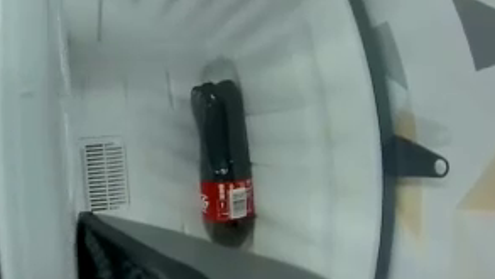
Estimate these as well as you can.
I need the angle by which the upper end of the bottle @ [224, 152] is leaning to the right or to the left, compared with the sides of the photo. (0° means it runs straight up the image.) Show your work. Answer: Ends: upper [214, 80]; lower [229, 227]
Result: To the left by 6 deg
